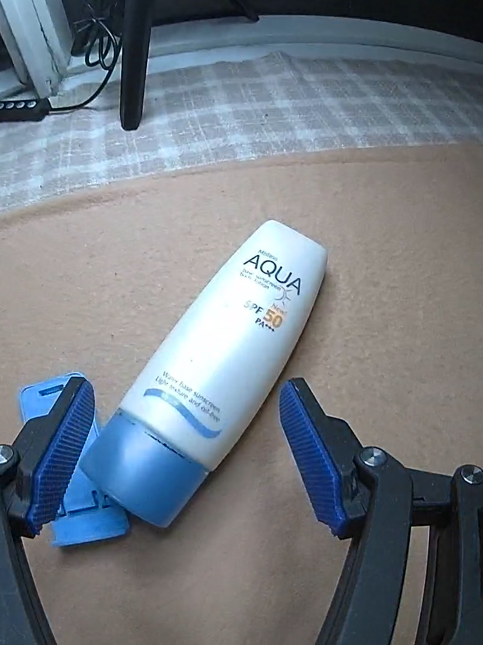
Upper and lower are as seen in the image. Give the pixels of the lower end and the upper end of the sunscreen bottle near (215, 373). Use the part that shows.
(124, 509) and (298, 231)
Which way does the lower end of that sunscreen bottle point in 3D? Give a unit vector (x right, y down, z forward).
[-0.48, 0.78, -0.40]
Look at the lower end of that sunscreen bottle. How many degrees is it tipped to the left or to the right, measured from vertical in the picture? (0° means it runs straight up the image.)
To the left by 32 degrees.
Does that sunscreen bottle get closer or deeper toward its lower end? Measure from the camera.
Closer.
